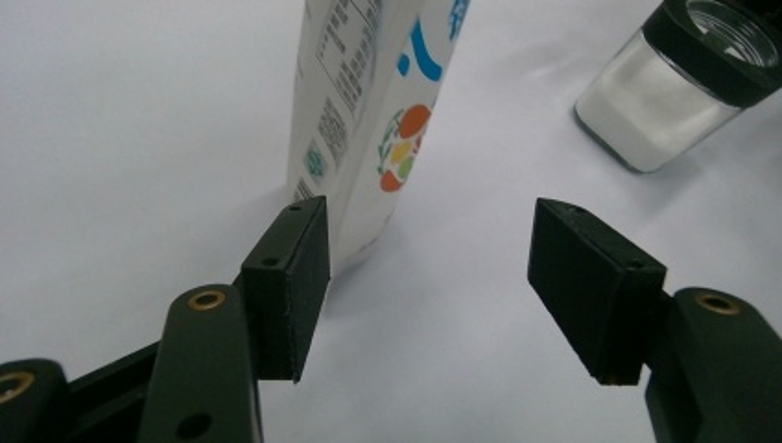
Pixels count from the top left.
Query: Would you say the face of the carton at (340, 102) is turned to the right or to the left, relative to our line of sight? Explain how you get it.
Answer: Normal (right, down, forward): x=-0.81, y=0.20, z=-0.56
Result: To the left.
